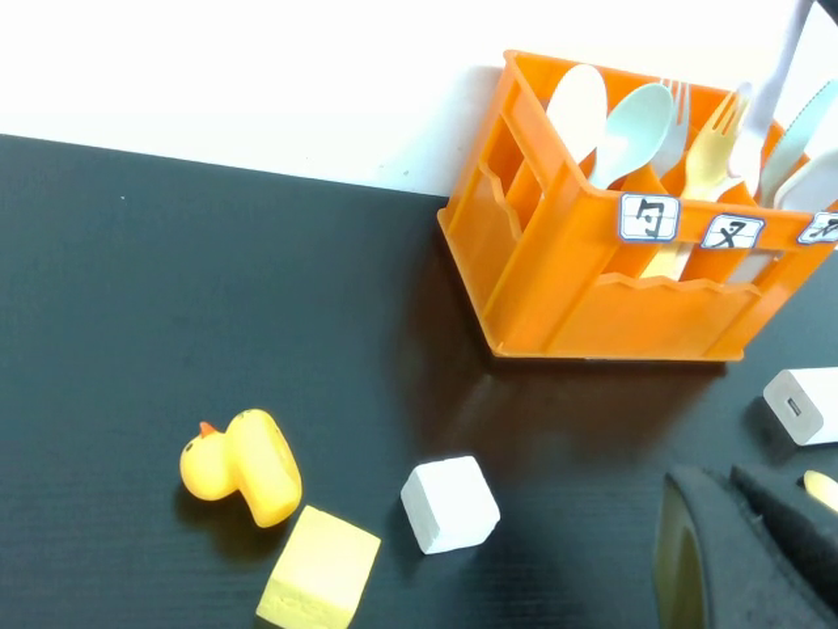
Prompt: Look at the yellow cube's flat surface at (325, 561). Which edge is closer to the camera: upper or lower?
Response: the lower edge

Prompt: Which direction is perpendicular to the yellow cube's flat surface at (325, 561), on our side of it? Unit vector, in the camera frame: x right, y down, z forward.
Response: [0.31, -0.69, -0.66]

